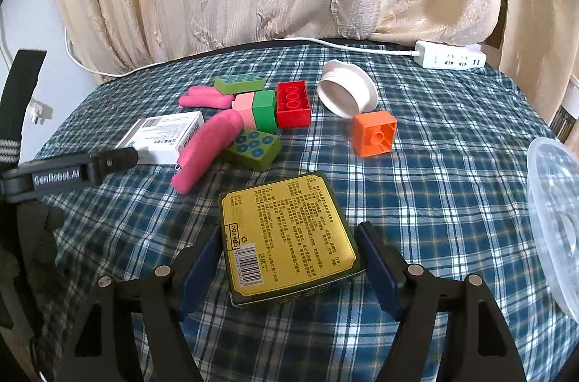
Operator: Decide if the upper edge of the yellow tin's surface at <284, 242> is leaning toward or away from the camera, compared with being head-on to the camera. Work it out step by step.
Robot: Normal (right, down, forward): x=-0.04, y=-0.57, z=-0.82
Result: away
